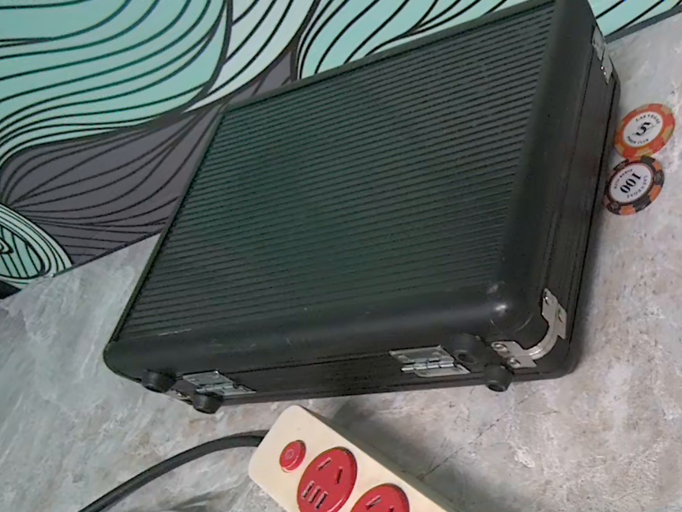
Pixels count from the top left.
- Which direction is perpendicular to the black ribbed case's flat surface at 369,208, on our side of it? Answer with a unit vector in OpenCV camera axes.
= (-0.67, -0.57, -0.46)
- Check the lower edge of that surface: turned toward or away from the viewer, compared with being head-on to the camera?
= toward
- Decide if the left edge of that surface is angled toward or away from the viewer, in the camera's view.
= away
